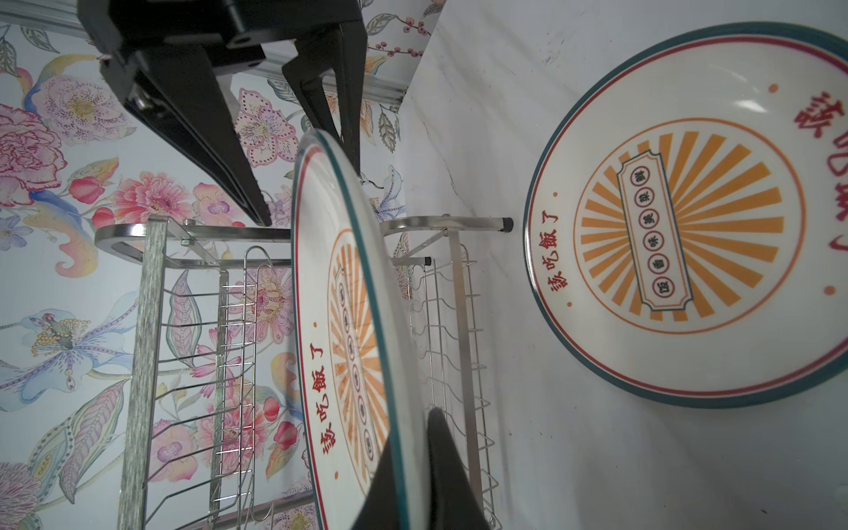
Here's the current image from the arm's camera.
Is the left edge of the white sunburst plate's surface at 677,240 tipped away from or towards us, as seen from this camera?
Away from us.
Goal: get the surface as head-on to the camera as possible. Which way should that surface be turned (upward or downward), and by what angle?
Turn it downward by 3 degrees.
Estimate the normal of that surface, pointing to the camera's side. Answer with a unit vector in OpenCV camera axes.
[-0.91, 0.00, -0.41]
